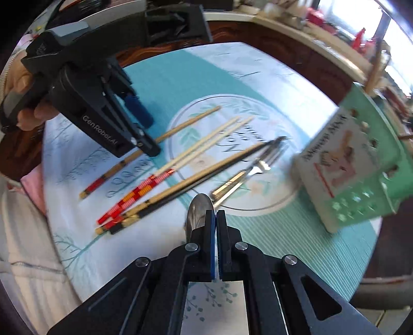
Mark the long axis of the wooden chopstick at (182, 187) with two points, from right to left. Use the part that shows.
(270, 140) and (97, 235)
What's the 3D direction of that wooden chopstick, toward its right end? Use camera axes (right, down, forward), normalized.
[0.85, -0.45, 0.29]
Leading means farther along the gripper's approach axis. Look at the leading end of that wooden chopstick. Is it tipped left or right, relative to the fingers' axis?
Right.
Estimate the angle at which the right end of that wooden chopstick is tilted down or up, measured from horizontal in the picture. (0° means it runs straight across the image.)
Up by 29 degrees.
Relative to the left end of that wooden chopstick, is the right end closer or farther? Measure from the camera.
Farther.
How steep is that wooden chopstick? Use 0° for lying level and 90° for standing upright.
1 degree.
